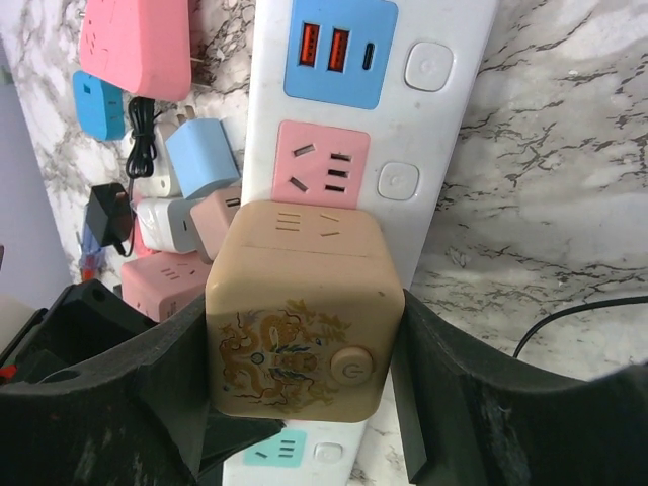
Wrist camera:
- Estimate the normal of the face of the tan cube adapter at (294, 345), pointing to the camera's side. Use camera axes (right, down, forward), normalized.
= [0.05, 0.37, -0.93]
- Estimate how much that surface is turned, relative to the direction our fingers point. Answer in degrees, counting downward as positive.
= -27
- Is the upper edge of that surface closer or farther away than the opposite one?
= Closer
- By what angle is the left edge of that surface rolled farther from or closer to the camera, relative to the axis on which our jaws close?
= Closer by 3 deg
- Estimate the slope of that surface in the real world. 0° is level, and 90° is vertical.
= 43 deg
